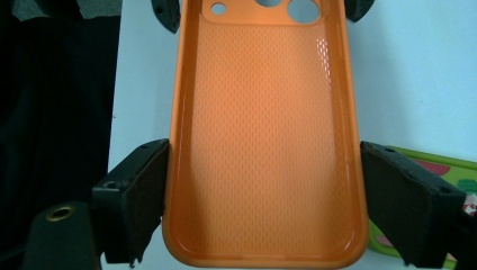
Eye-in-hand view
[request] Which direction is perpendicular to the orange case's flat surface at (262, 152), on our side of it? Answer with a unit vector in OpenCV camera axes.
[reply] [-0.01, -0.28, -0.96]
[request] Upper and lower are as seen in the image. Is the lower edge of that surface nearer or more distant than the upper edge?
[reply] Nearer
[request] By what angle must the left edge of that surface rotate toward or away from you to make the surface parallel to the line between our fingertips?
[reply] Turn it toward me by 1 degree
